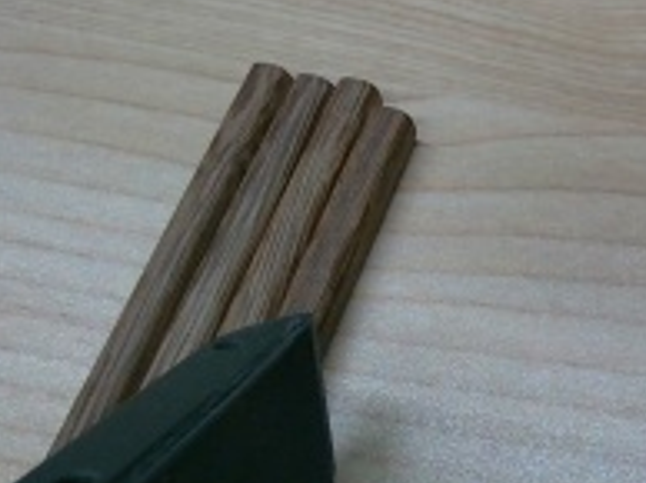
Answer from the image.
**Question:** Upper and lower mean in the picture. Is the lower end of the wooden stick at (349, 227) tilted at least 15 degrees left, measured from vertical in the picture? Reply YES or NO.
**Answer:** YES

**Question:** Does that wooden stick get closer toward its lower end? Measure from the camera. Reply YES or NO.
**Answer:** YES

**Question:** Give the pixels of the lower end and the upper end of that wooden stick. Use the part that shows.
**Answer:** (297, 343) and (399, 113)

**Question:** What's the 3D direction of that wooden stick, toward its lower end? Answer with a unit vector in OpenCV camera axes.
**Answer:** (-0.37, 0.85, -0.36)

